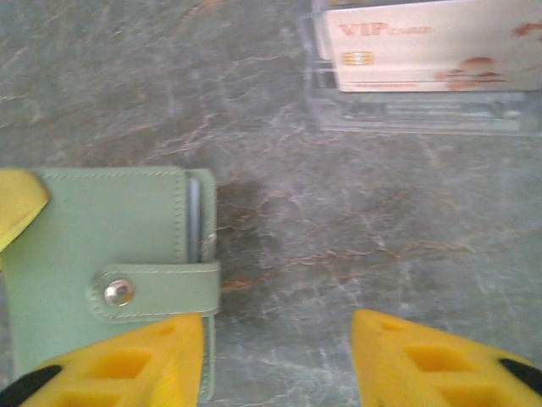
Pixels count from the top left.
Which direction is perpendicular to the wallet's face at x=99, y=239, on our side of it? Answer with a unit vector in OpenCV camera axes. x=0.11, y=-0.10, z=-0.99
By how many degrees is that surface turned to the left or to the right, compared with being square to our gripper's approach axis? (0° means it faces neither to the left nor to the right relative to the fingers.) 8° to the right
